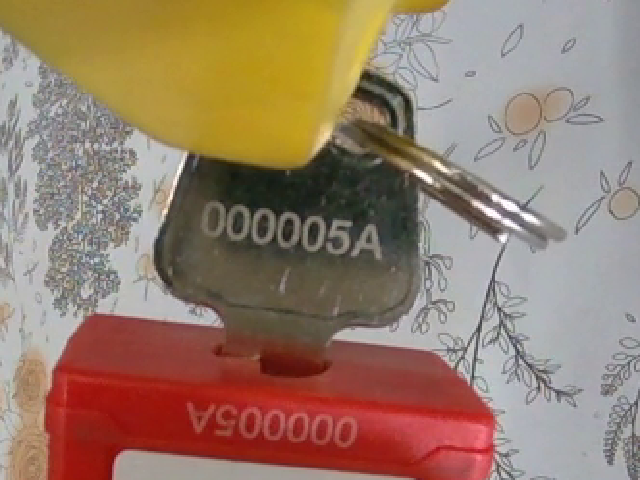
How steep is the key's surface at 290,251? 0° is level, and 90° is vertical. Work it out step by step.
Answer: Normal (right, down, forward): x=0.06, y=0.07, z=-1.00
Up: x=-0.56, y=-0.23, z=-0.80
Result: 42°
